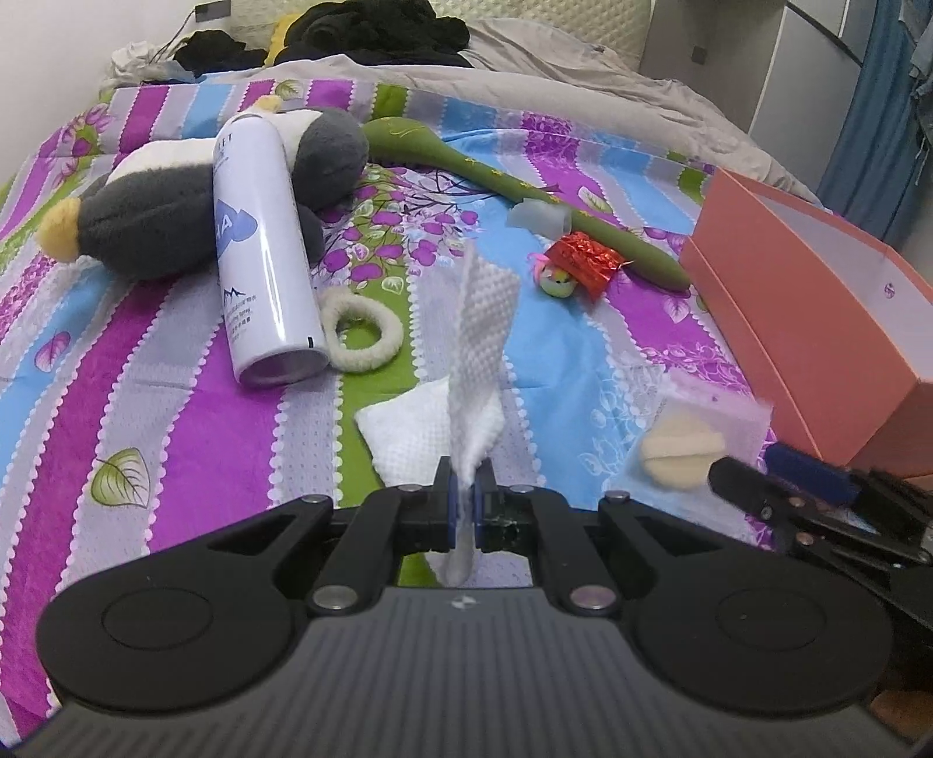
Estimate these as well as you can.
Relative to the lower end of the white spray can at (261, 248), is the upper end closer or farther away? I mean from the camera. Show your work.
Ends: upper (249, 112); lower (286, 383)
Axis, lower to upper (right, down, forward): [-0.34, -0.91, 0.22]
Result: farther away

